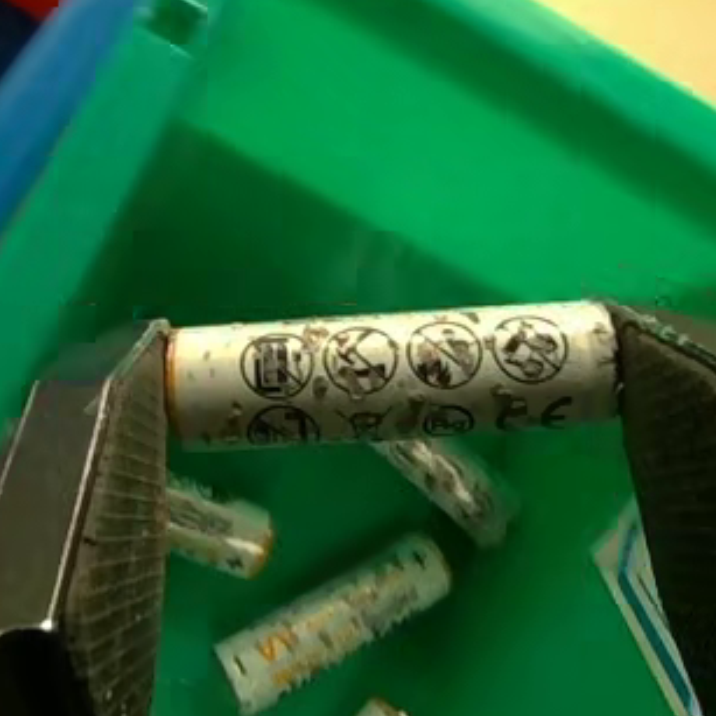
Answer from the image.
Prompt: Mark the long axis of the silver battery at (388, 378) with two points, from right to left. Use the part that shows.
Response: (616, 356) and (170, 397)

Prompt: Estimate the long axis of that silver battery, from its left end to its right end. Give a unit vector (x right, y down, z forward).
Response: x=0.99, y=-0.10, z=0.03

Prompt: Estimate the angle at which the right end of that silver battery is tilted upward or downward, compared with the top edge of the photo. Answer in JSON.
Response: {"direction": "up", "degrees": 5}

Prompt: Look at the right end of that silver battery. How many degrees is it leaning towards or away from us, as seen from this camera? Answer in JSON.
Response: {"direction": "away", "degrees": 4}

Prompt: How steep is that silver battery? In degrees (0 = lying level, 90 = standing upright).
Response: 23°.

